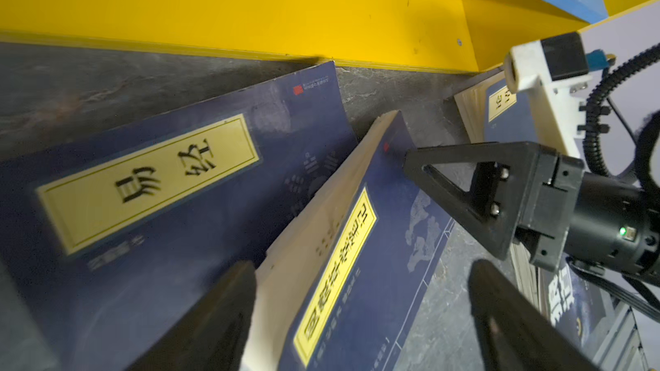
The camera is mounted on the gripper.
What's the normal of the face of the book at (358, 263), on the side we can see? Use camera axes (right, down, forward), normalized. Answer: (0.71, 0.09, -0.70)
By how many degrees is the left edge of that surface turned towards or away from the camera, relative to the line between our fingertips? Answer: 50 degrees towards
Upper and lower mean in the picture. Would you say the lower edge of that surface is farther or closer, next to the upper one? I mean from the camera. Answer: farther
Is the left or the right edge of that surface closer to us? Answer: left
